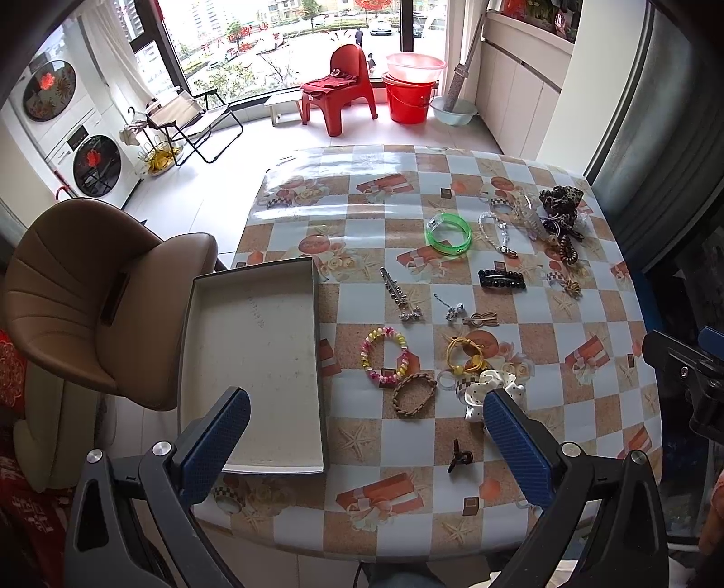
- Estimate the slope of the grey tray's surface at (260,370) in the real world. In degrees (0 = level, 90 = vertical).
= 1 degree.
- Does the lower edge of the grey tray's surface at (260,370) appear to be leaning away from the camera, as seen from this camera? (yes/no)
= No.
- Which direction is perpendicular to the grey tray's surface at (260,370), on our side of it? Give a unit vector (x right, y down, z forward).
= [-0.06, -0.45, -0.89]
